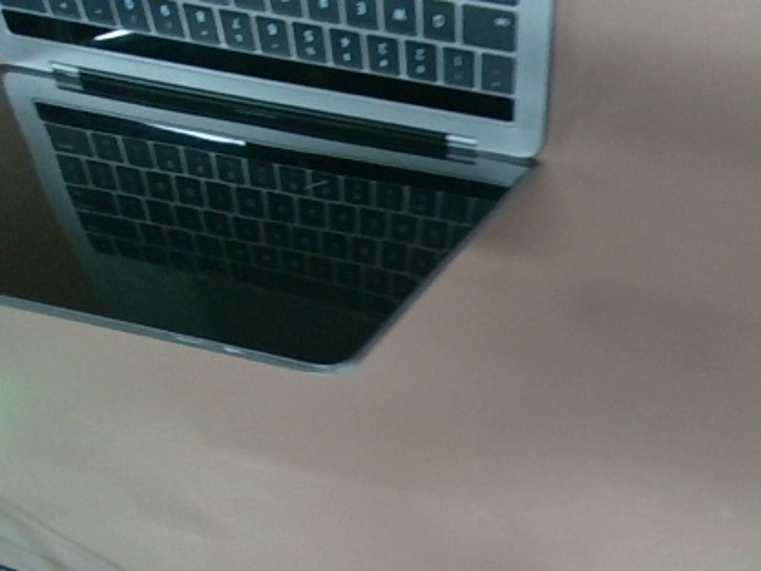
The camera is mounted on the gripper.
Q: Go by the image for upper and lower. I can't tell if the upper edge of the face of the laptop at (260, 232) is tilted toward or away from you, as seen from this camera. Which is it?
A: away
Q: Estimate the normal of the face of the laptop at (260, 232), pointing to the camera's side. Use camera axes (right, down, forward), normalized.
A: [-0.04, -0.91, -0.41]
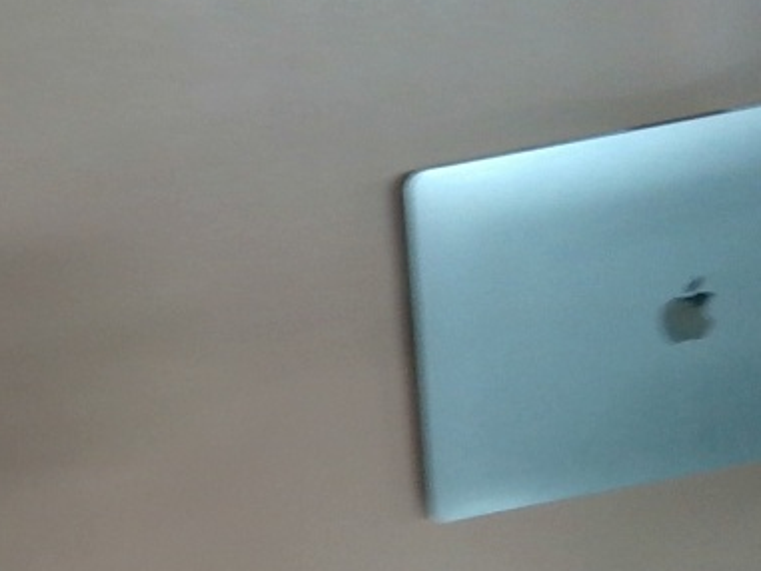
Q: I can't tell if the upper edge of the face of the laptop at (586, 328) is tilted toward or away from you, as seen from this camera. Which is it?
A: toward
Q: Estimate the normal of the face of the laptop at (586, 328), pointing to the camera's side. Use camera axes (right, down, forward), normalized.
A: [0.36, 0.20, -0.91]
